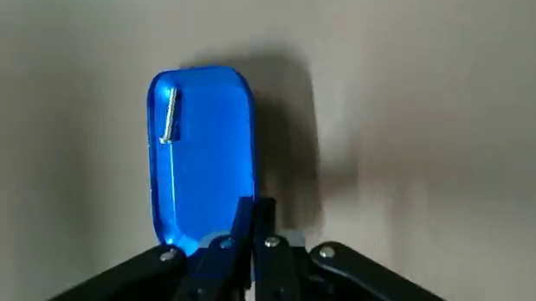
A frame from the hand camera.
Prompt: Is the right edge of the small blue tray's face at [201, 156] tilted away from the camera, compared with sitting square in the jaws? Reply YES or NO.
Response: NO

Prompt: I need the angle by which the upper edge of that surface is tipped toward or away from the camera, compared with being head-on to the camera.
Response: 12 deg toward

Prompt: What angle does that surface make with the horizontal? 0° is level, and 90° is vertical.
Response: 20 deg

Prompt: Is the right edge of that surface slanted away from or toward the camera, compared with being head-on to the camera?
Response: Toward

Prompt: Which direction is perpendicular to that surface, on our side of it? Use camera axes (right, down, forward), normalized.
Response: (-0.21, 0.18, -0.96)

